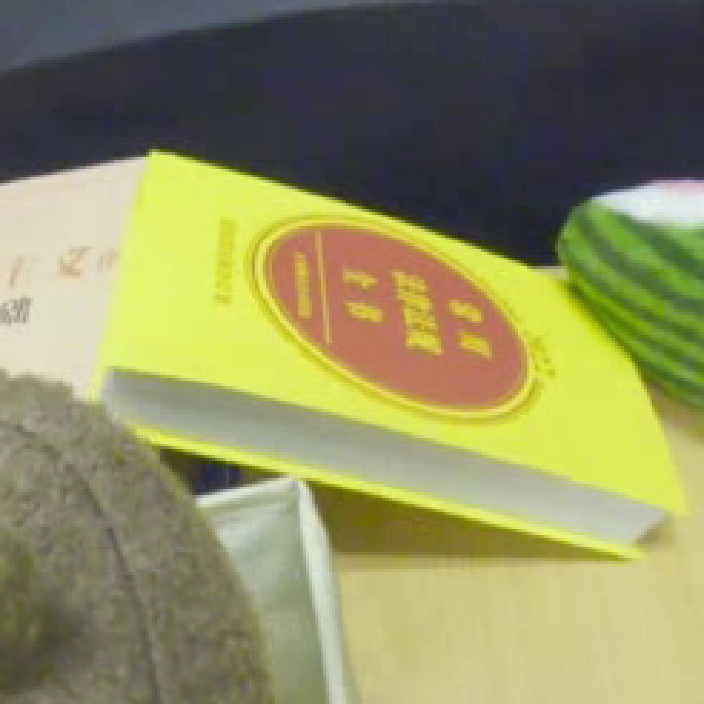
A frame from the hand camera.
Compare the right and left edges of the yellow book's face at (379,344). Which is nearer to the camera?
the left edge
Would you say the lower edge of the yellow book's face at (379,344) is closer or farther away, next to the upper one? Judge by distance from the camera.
closer
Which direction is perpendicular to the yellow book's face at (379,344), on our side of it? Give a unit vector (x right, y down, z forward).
[0.41, -0.70, -0.59]
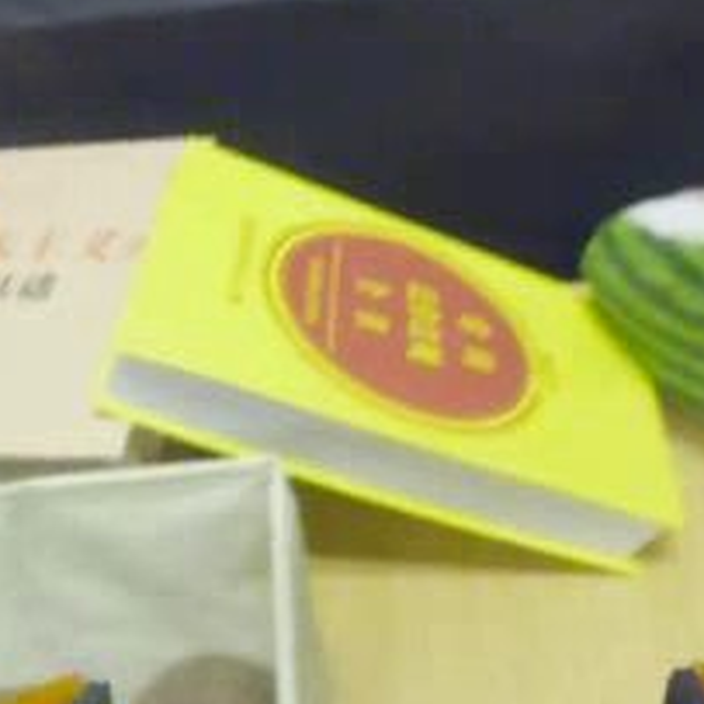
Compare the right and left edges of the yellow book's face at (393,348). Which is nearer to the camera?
the left edge
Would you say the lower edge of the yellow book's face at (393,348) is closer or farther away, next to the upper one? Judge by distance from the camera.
closer
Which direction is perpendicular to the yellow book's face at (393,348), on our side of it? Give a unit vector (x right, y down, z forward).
[0.42, -0.67, -0.61]
